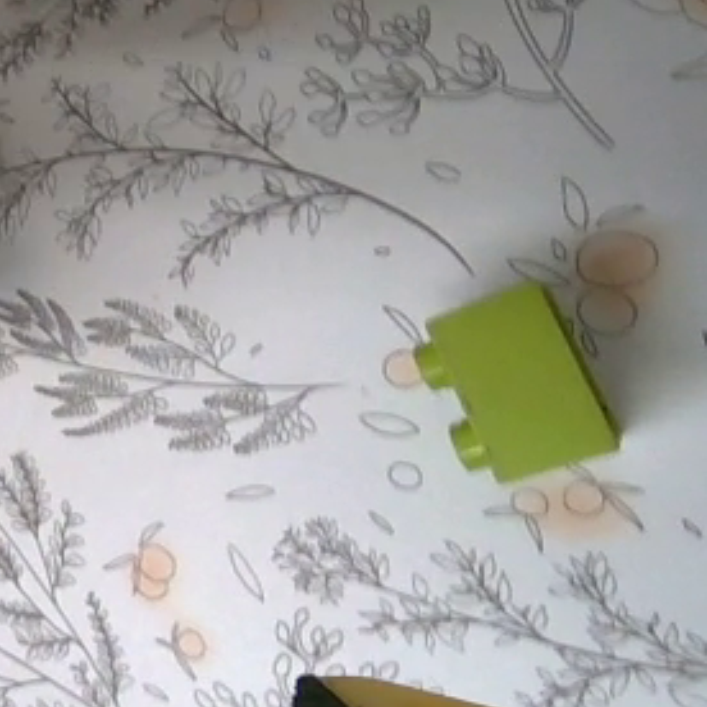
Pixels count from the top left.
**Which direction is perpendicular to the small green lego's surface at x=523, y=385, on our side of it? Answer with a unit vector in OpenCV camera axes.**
[-0.25, -0.01, -0.97]

